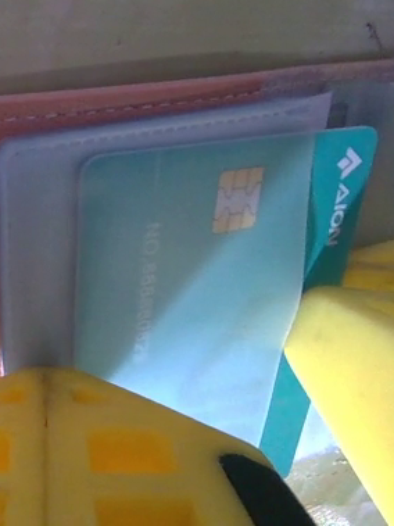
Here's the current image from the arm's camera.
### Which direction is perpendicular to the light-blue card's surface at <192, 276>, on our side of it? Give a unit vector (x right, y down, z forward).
[0.50, 0.47, -0.73]

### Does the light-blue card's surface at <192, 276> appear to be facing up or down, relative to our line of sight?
Down

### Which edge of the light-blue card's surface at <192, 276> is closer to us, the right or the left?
The left edge

